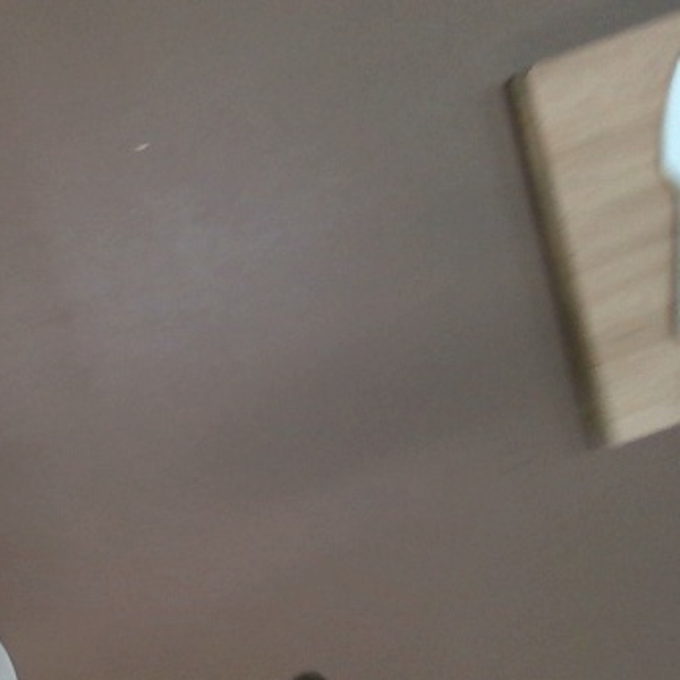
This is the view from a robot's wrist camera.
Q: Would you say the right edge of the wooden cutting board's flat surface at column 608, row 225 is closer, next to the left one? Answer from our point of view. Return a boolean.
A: false
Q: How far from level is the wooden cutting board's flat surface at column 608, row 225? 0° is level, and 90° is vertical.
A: 1 degree
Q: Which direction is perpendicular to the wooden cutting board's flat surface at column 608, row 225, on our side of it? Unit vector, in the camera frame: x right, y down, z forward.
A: [0.43, -0.03, -0.90]
